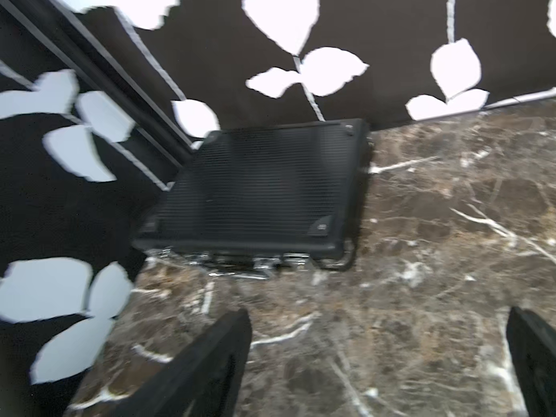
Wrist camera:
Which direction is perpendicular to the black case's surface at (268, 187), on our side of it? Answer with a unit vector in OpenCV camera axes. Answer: x=-0.46, y=-0.55, z=-0.69
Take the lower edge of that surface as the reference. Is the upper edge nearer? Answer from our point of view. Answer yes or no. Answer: no
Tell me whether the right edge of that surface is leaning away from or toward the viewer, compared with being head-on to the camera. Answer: toward the viewer
